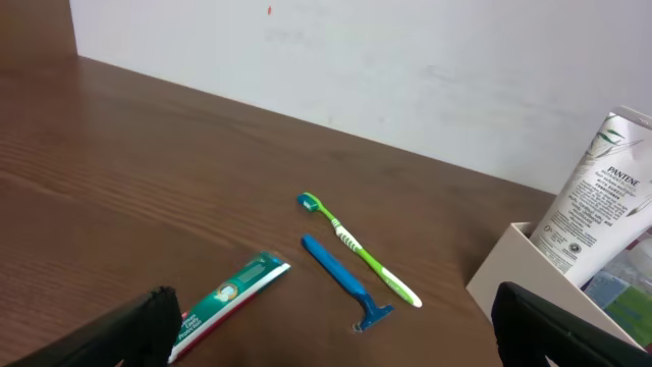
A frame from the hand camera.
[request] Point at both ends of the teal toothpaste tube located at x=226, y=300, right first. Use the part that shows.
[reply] x=279, y=253 and x=163, y=355
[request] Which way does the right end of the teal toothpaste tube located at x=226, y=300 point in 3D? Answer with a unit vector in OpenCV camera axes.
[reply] (0.46, -0.33, 0.82)
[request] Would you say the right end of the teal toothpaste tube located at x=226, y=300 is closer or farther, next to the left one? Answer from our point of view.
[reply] farther
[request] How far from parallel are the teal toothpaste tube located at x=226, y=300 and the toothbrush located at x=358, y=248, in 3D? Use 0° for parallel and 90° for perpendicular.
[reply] 67 deg
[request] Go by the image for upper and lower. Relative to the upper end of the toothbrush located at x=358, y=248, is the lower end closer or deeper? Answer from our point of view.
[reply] closer
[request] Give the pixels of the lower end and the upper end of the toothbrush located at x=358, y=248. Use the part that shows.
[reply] x=418, y=309 and x=303, y=191
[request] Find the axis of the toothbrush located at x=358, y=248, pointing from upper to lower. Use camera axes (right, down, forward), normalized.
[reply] (0.59, 0.55, -0.59)
